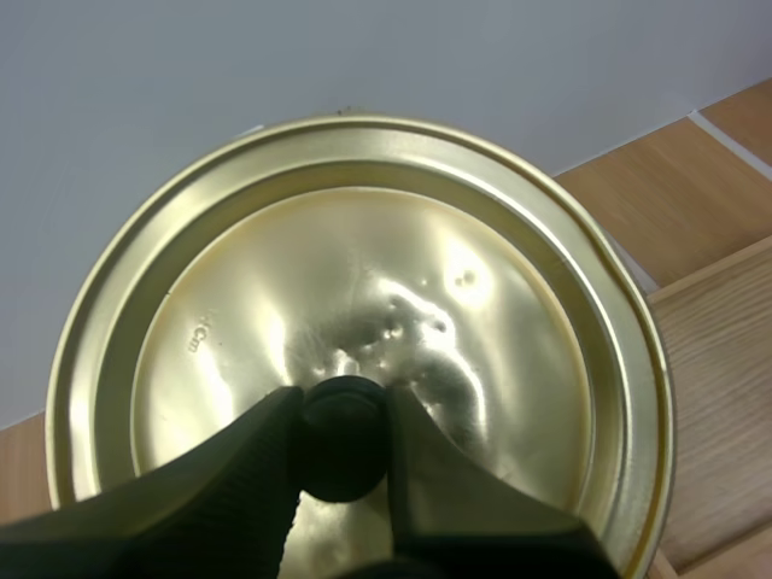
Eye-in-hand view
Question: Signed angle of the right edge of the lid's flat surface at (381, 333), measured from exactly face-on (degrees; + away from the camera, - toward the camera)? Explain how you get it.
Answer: Normal (right, down, forward): x=-0.07, y=-0.06, z=-1.00
Result: -5

